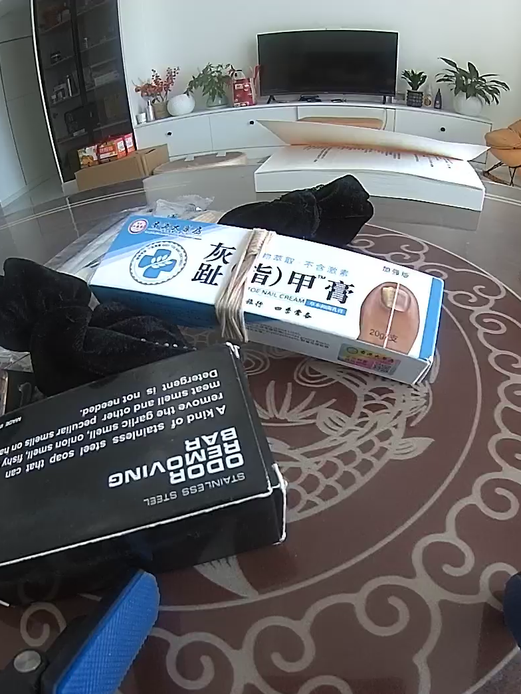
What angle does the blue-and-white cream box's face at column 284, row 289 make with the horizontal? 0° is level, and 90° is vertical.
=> 23 degrees
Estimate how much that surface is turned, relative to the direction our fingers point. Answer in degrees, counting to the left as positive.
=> -7
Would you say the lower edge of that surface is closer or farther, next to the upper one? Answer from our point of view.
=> closer
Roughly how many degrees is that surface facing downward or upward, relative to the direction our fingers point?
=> up by 28 degrees
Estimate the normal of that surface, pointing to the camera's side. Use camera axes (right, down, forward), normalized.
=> x=-0.05, y=-0.47, z=-0.88
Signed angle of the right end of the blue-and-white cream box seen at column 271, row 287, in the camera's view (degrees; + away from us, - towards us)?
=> -15
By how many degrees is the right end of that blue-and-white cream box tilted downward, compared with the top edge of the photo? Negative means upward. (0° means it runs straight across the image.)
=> 16
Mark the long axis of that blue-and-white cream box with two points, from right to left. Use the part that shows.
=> column 441, row 345 and column 97, row 248
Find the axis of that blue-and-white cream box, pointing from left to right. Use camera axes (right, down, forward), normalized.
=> x=0.93, y=0.30, z=-0.19
